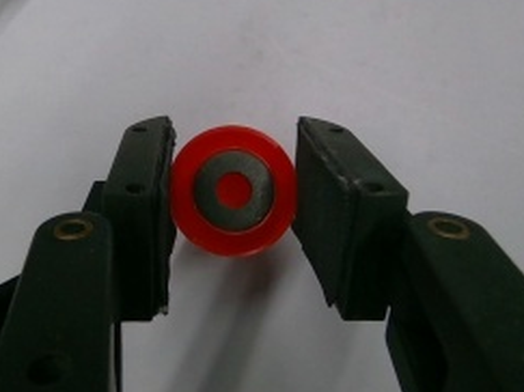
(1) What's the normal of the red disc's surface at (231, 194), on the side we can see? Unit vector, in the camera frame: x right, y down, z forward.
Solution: [0.18, 0.02, -0.98]
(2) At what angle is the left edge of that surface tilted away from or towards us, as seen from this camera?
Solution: 6 deg towards us.
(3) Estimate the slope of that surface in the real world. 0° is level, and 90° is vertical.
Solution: 19 deg.
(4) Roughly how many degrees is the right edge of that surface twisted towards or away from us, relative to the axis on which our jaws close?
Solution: 3 deg away from us.
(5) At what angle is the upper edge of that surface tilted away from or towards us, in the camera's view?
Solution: 1 deg towards us.
